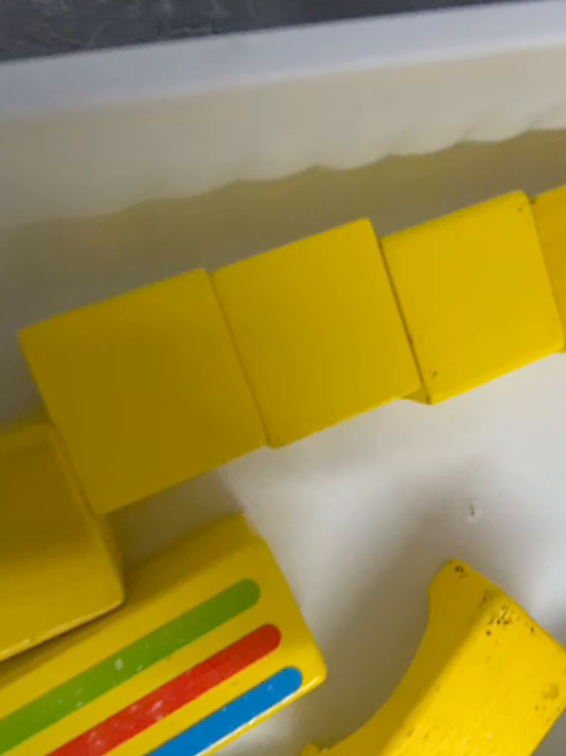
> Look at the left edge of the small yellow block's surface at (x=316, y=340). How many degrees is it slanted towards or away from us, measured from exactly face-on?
12 degrees towards us
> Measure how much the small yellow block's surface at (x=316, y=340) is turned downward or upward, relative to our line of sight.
0 degrees
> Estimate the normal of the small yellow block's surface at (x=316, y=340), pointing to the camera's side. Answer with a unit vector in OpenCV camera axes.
[0.16, 0.04, -0.99]
